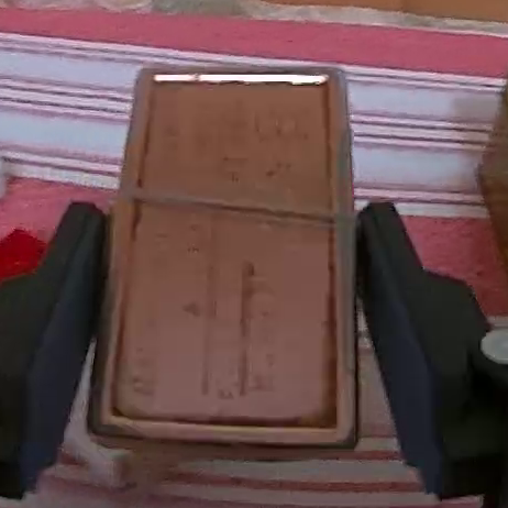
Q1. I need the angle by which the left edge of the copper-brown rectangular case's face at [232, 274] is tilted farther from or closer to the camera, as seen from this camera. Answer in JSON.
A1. {"direction": "farther", "degrees": 3}

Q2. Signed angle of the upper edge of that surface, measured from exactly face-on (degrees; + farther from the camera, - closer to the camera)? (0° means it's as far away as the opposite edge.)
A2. 21

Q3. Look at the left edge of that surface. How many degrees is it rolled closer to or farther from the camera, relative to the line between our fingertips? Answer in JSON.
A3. {"direction": "farther", "degrees": 4}

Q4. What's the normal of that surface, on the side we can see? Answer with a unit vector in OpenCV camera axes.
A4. x=-0.02, y=-0.39, z=-0.92

